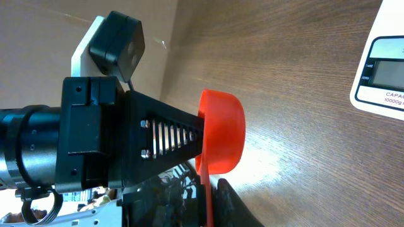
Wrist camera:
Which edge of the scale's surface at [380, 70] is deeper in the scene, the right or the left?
Left
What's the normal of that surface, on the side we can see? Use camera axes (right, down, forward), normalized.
x=-0.90, y=0.00, z=-0.43
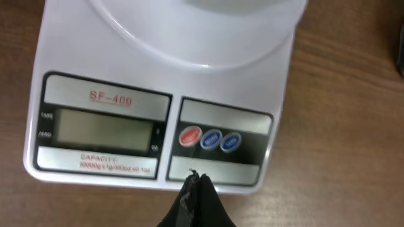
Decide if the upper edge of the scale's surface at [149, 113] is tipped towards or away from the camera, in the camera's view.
Towards
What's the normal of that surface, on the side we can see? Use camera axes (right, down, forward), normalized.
x=0.26, y=0.14, z=-0.95
